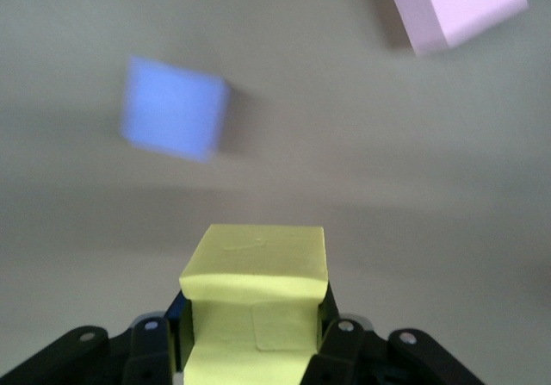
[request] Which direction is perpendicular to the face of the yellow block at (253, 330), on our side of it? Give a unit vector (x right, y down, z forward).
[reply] [-0.05, 0.18, -0.98]
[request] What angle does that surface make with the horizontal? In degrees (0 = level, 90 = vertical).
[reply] 7 degrees
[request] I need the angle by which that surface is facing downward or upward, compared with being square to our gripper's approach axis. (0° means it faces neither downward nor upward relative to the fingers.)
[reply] 4 degrees downward
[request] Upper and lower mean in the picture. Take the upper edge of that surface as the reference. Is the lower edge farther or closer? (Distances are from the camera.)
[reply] farther
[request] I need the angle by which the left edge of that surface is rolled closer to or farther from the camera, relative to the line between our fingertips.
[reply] 2 degrees farther from the camera
